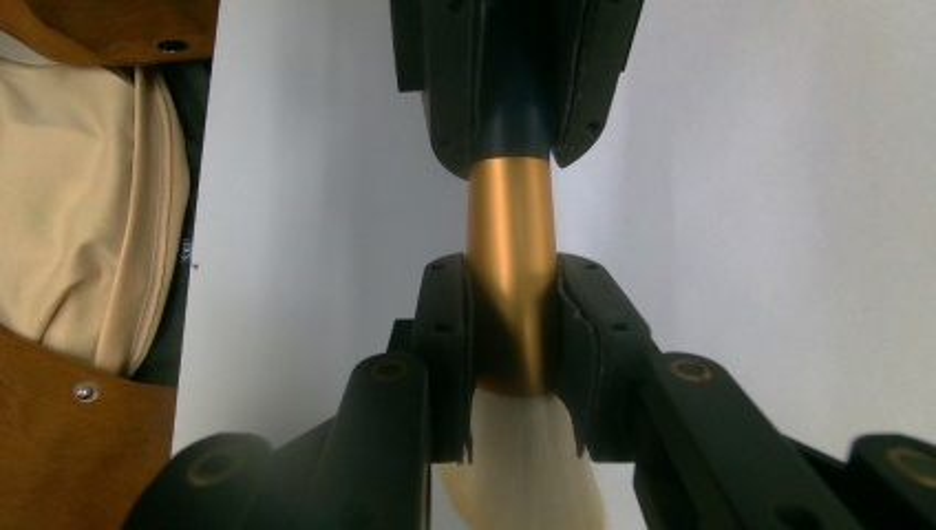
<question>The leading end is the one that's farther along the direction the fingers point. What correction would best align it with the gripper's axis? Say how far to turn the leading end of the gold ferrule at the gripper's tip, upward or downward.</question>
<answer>Turn it downward by 67°</answer>
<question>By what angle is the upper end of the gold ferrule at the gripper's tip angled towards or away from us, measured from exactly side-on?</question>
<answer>Away from us by 4°</answer>
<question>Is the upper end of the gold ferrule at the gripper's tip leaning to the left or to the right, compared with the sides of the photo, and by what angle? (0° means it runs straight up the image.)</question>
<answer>To the left by 2°</answer>
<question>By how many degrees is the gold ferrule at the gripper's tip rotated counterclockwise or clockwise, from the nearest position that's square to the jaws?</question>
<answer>Counterclockwise by 2°</answer>
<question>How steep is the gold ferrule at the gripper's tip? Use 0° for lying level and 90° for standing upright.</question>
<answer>1°</answer>
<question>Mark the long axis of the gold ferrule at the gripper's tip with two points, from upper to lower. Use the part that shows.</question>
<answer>(508, 158) and (516, 394)</answer>
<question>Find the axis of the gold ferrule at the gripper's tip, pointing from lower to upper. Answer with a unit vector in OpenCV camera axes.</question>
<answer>[-0.03, -1.00, 0.09]</answer>
